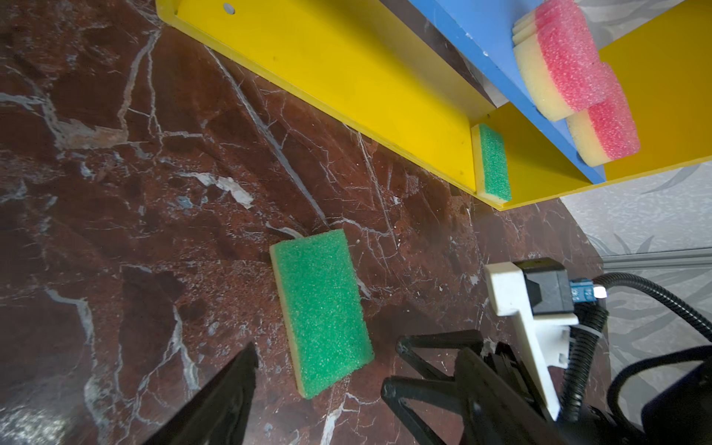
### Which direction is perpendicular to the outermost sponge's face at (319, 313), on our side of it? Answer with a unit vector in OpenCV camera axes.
x=0.55, y=-0.20, z=-0.81

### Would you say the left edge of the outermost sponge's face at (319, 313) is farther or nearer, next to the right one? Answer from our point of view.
Nearer

